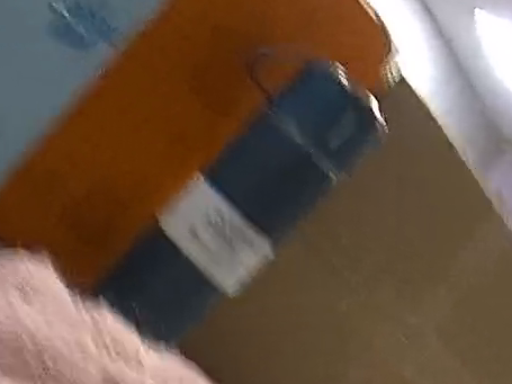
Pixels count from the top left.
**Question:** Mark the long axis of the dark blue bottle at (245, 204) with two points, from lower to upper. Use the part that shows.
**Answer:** (130, 328) and (357, 80)

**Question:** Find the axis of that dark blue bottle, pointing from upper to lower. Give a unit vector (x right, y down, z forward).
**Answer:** (-0.68, 0.73, 0.02)

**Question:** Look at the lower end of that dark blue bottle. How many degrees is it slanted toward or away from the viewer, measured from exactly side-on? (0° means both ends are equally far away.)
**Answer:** 2 degrees away

